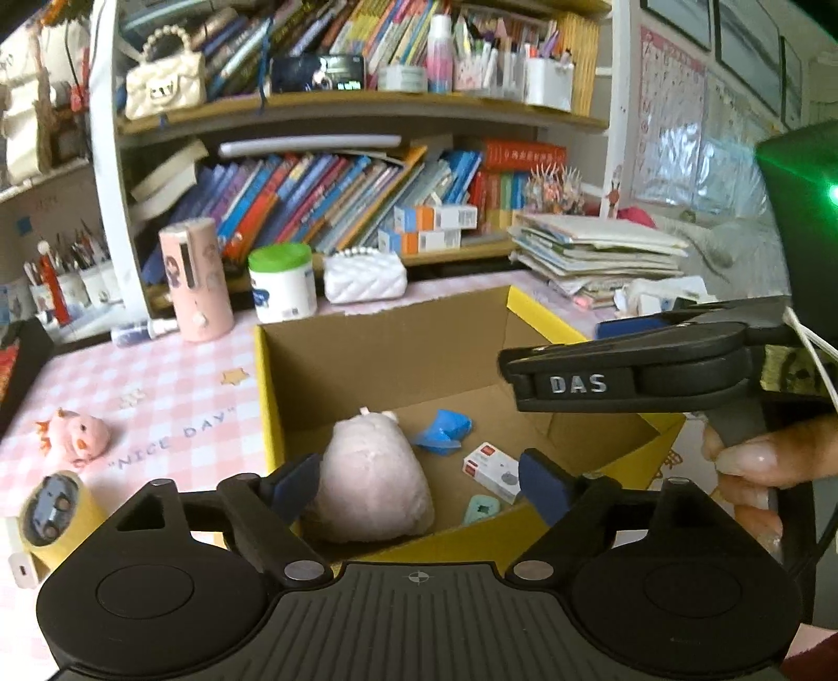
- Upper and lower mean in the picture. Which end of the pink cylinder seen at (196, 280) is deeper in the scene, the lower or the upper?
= Lower
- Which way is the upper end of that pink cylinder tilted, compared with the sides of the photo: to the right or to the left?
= Left
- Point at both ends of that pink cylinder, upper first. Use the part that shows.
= (186, 220) and (210, 340)
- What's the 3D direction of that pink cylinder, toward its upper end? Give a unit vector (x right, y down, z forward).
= [0.03, -0.87, -0.50]
